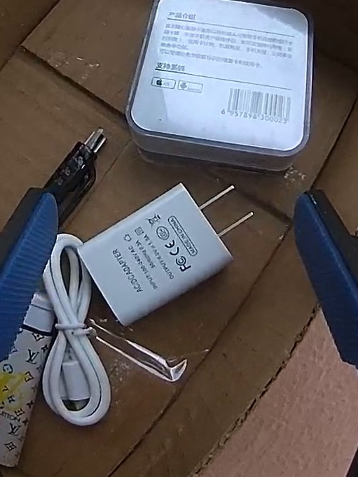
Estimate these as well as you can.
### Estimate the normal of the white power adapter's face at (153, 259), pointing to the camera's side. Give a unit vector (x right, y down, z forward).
(-0.06, -0.10, -0.99)

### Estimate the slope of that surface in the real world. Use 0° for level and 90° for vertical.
2 degrees

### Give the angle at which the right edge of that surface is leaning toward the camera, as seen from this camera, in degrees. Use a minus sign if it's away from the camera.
7

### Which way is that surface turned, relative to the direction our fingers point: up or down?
Up

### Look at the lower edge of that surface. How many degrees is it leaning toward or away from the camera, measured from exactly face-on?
Toward the camera by 3 degrees

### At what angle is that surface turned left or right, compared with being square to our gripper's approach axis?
Left by 6 degrees

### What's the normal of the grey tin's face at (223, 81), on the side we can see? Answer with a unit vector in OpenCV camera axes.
(-0.04, -0.11, -0.99)

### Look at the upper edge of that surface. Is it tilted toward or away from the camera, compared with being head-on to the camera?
Away from the camera

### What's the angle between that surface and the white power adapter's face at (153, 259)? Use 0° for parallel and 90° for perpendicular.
2 degrees

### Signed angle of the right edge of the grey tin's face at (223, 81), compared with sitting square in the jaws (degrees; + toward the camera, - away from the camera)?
3

